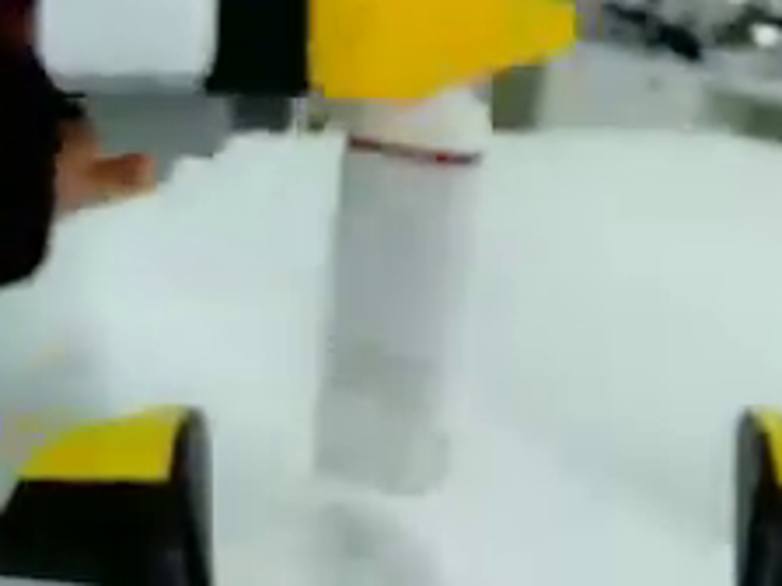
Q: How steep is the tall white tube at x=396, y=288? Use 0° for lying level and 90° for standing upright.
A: 89 degrees
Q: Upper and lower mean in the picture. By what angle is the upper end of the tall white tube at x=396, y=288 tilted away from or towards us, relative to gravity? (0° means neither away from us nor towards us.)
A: towards by 1 degree
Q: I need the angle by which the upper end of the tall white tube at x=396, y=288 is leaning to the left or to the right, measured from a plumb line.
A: 0 degrees
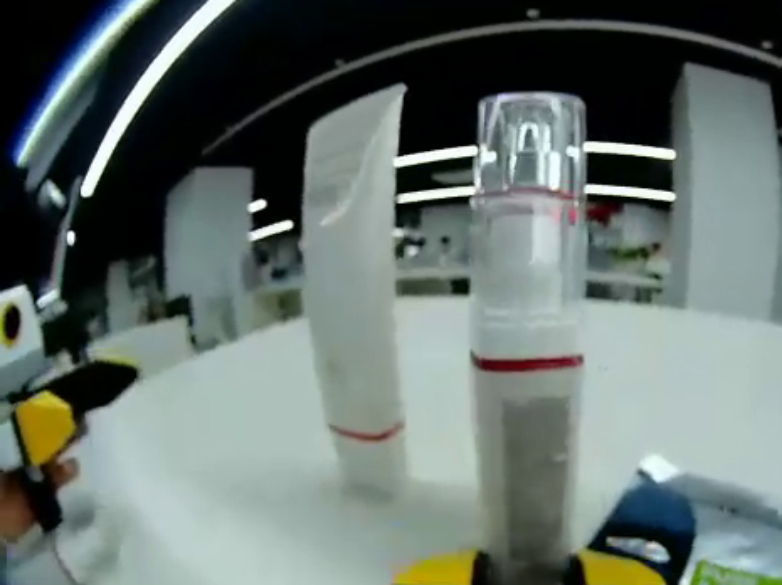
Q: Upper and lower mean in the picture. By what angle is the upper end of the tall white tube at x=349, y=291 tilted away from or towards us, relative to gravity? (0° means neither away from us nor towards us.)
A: away by 2 degrees
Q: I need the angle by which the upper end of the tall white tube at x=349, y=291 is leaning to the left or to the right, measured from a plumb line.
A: 0 degrees
